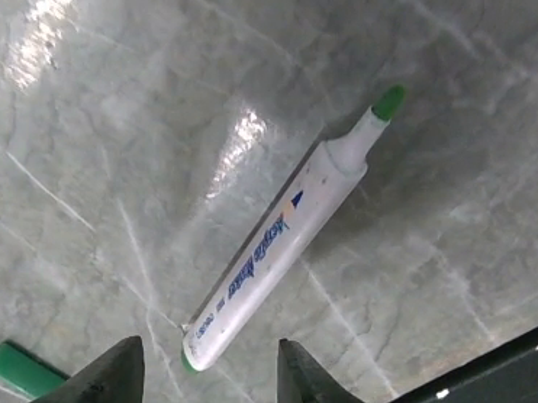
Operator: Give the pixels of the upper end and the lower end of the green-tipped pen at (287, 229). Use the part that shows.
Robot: (399, 86) and (184, 362)
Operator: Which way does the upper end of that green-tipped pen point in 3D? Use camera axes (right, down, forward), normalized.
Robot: [0.50, -0.70, -0.51]
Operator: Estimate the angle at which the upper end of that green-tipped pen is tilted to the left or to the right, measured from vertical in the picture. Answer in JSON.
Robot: {"direction": "right", "degrees": 38}
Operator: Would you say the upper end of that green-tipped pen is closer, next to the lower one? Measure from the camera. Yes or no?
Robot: yes
